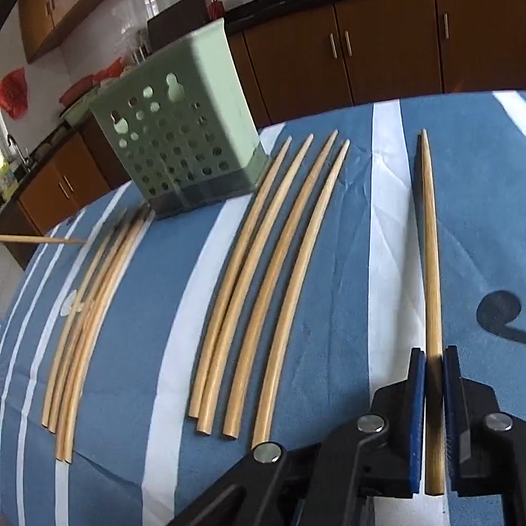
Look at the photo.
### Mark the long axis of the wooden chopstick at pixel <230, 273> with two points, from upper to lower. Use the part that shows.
<290, 137> and <194, 417>

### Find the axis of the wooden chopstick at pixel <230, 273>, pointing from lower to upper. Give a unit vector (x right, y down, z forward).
[0.24, -0.74, 0.63]

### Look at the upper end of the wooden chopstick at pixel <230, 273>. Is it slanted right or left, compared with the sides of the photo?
Right

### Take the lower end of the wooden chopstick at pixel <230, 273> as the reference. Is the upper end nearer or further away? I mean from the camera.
Further away

